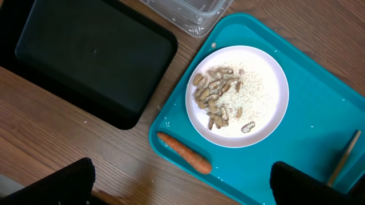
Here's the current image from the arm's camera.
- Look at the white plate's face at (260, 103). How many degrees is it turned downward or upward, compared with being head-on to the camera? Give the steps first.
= Normal (right, down, forward): x=0.01, y=0.18, z=-0.98
Result: downward by 12 degrees
